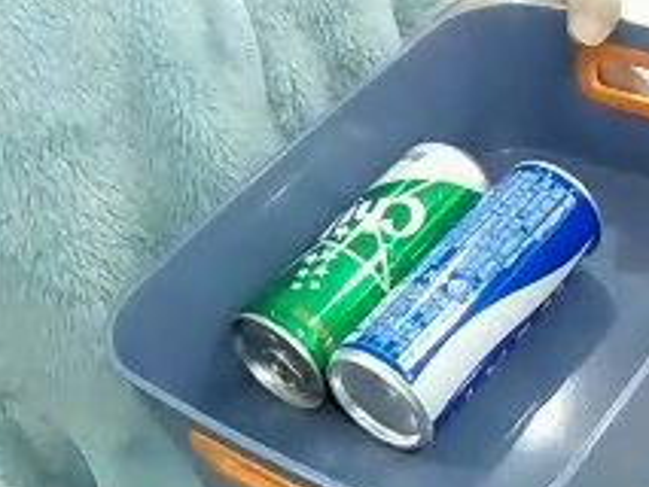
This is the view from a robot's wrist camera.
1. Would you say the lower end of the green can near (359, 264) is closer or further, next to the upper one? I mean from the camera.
closer
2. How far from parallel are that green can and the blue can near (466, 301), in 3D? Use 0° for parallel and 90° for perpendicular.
2°
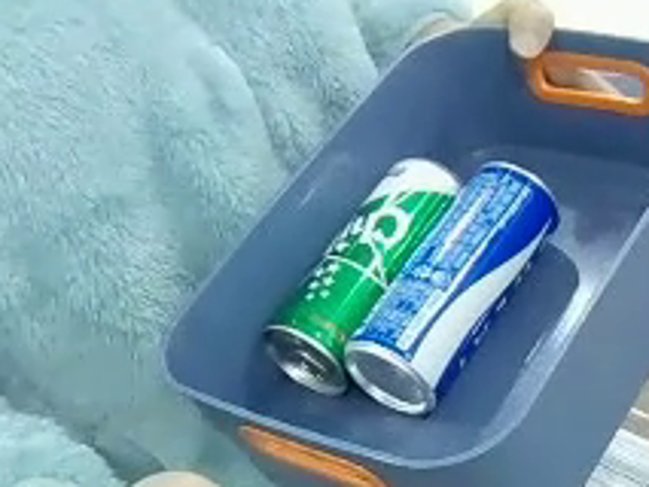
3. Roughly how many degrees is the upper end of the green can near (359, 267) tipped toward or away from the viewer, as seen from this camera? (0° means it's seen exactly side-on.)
away by 26°
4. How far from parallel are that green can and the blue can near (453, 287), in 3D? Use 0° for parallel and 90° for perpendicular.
0°
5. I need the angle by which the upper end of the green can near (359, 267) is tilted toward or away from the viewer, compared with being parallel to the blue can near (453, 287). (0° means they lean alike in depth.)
0°
